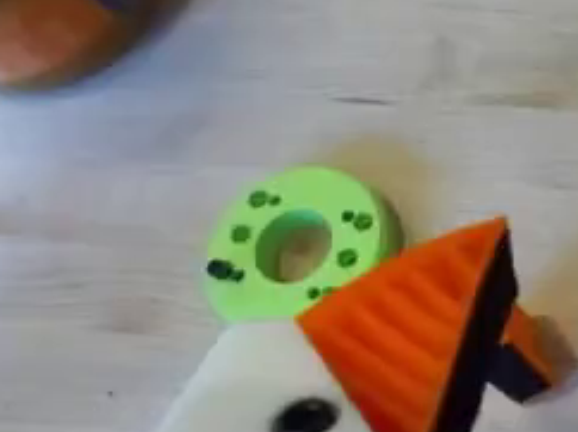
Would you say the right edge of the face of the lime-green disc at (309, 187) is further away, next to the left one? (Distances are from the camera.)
nope
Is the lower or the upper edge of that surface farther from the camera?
upper
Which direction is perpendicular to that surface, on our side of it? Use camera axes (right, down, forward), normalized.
[-0.45, -0.37, -0.81]
